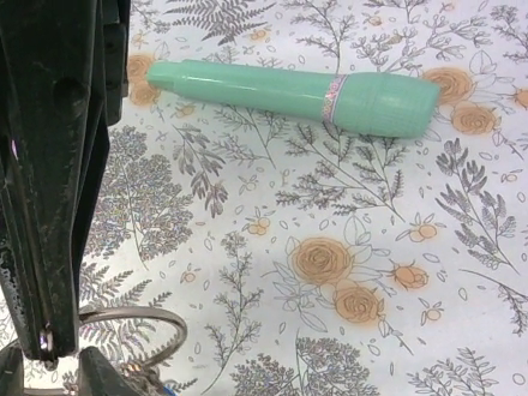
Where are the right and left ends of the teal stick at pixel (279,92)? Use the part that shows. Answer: (434,114) and (146,72)
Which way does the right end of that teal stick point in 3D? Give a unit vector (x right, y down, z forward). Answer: x=0.91, y=0.28, z=-0.32
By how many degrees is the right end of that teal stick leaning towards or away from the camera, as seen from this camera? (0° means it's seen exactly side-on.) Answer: Towards by 21°
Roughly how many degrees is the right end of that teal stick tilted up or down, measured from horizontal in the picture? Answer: Down by 8°
